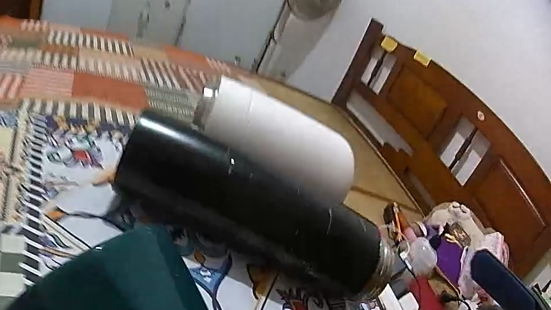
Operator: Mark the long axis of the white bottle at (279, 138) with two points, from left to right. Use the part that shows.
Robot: (202, 96) and (352, 185)
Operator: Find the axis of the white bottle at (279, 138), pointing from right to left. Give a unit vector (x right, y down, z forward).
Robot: (-0.86, -0.47, -0.21)
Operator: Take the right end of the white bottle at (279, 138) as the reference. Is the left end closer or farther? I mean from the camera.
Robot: Closer.
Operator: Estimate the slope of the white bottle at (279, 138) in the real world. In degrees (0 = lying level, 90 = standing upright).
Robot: 4°.
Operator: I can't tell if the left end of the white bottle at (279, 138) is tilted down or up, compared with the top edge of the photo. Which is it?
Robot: Up.
